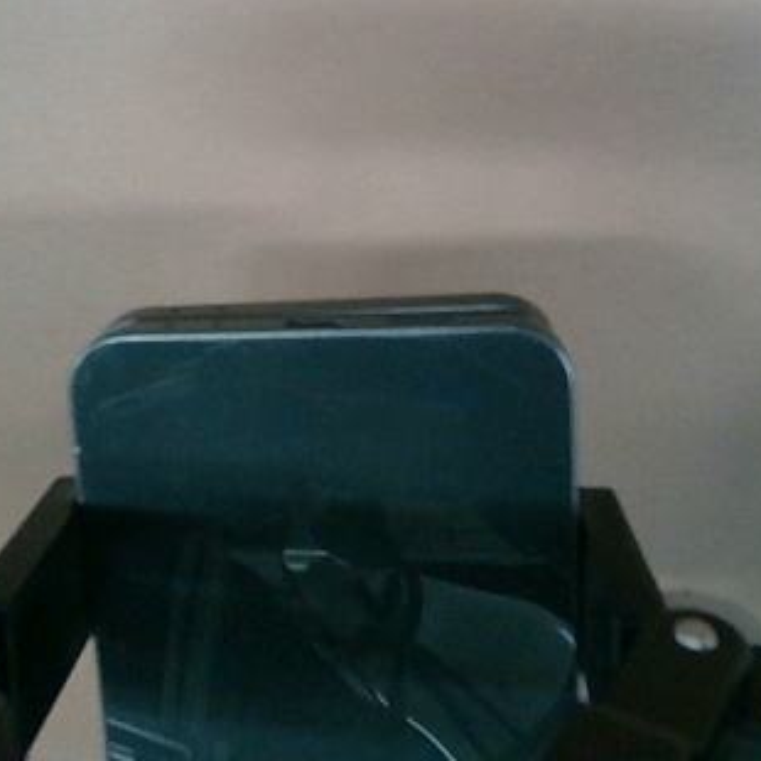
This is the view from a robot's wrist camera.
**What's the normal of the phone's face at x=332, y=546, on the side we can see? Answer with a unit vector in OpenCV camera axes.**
[-0.08, 0.30, -0.95]

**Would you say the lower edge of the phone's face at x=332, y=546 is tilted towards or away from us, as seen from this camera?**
away

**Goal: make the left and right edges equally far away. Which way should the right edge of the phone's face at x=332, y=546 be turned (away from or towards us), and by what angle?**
turn it away from us by 8 deg

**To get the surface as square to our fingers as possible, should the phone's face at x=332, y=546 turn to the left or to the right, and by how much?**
turn it right by 4 deg

